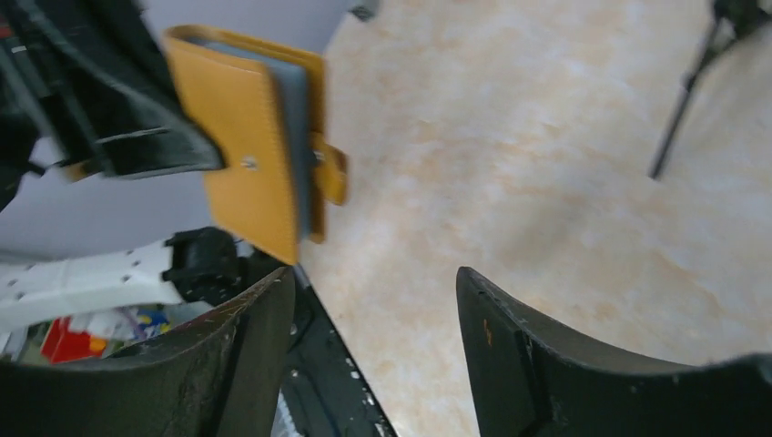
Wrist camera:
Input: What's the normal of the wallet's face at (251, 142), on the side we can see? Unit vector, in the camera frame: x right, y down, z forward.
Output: x=-0.50, y=0.48, z=-0.72
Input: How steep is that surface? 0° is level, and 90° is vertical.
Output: 45 deg
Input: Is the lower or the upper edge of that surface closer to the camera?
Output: upper
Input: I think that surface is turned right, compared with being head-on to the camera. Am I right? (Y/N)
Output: N
